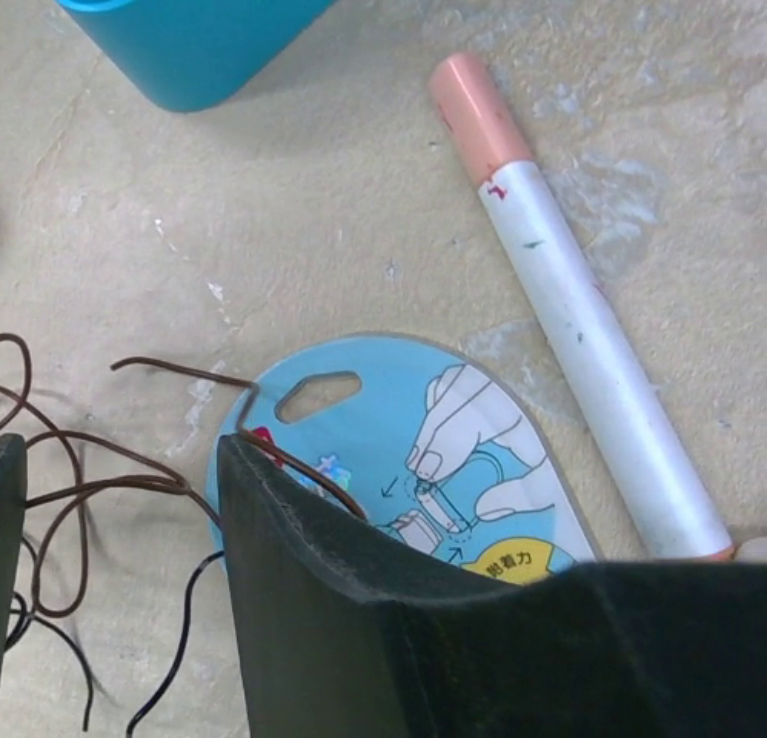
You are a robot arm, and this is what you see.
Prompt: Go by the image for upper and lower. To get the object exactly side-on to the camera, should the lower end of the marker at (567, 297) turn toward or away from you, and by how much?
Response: turn it 9 deg away from me

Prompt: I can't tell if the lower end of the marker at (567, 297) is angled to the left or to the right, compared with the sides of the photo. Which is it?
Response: right

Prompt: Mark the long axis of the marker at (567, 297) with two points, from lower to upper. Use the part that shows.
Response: (701, 563) and (445, 60)

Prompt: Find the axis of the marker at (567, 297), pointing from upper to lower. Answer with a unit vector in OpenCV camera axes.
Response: (0.36, 0.92, -0.14)

